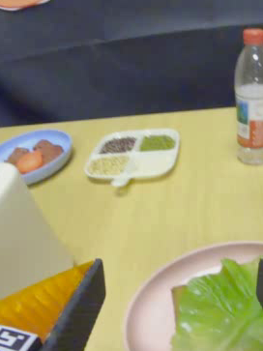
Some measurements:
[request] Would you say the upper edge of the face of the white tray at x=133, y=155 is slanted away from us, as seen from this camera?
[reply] yes
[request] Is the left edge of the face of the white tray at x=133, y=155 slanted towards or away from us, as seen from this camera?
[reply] away
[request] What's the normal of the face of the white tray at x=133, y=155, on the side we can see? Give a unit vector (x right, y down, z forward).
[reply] x=-0.24, y=-0.78, z=-0.57
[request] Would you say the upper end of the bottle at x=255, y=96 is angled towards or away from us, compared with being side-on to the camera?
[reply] towards
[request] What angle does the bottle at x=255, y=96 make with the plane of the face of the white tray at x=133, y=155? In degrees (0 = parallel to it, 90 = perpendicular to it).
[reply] 82°
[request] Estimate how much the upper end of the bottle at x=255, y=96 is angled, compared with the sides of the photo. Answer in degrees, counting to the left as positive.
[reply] 1
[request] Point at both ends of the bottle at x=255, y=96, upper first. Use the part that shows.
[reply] x=252, y=28 and x=255, y=164
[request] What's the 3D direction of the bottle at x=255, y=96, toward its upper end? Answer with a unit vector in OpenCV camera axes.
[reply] x=-0.16, y=-0.86, z=-0.49
